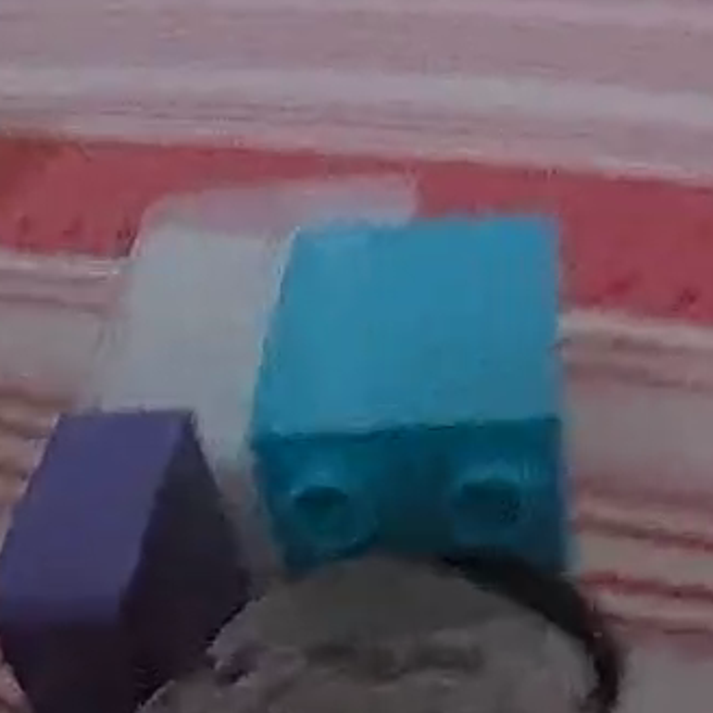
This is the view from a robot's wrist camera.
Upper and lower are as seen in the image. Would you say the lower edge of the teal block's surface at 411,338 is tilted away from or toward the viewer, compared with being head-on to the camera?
Toward the viewer.
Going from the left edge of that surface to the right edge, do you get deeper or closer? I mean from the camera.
Closer.
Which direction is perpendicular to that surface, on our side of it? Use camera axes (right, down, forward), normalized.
[-0.14, -0.78, -0.61]
